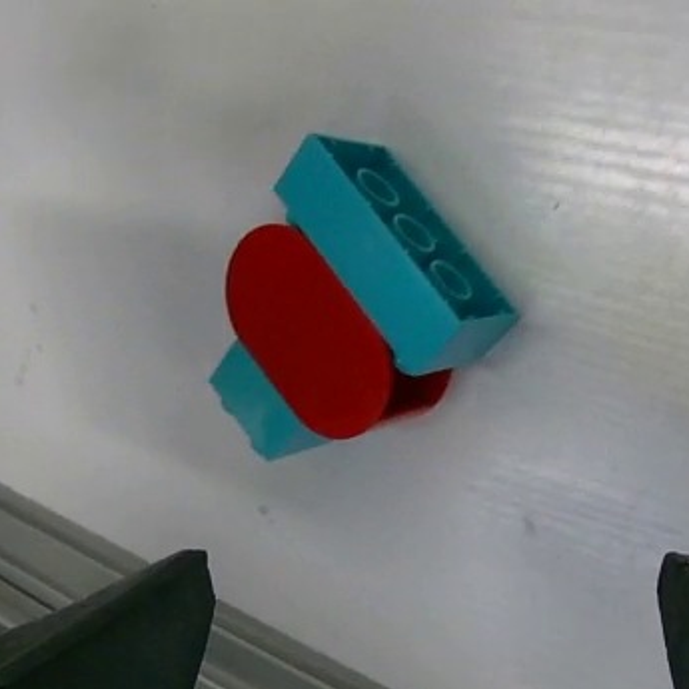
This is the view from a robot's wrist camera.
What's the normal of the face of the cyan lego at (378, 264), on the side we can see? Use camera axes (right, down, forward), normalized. x=-0.60, y=0.07, z=-0.80
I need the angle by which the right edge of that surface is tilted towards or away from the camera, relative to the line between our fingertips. 28° towards
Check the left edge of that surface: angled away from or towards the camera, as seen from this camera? away
